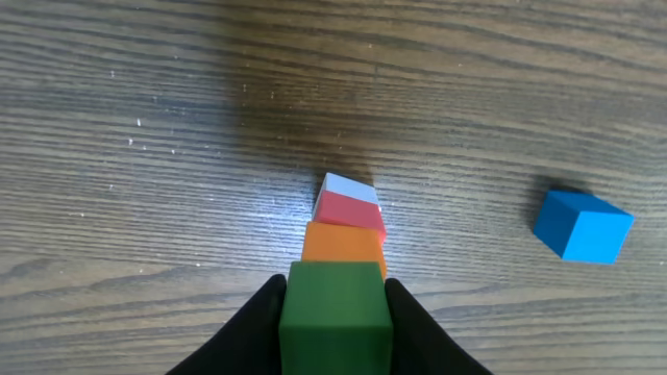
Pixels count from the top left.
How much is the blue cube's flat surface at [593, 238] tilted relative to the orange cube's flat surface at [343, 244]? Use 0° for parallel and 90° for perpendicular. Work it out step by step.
Normal (right, down, forward): (-0.01, 0.33, -0.94)
Other normal: (0.10, -0.88, -0.46)
Result: 82°
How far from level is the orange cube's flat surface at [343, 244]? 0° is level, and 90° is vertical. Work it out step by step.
Normal (right, down, forward): (0.10, -0.88, -0.46)
Up: (0.01, 0.34, -0.94)
Result: 82°
